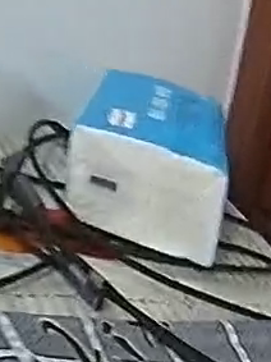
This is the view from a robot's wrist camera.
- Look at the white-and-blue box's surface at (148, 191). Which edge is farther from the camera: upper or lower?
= lower
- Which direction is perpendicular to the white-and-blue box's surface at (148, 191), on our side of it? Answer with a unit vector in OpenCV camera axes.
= (-0.10, 0.31, -0.95)
